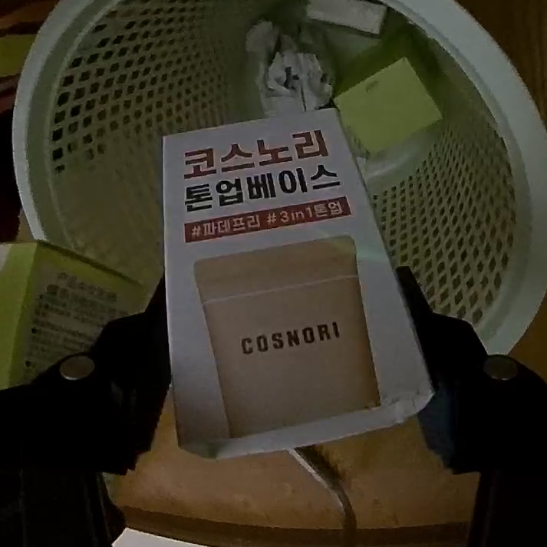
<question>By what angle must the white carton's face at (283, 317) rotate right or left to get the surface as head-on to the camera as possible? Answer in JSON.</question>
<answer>{"turn": "right", "degrees": 4}</answer>
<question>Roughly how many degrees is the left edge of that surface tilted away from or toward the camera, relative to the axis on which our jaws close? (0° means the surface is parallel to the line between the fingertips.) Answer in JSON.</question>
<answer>{"direction": "away", "degrees": 3}</answer>
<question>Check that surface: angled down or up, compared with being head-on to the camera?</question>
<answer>Up</answer>
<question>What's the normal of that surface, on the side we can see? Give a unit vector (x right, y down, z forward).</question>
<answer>[-0.08, -0.42, -0.91]</answer>
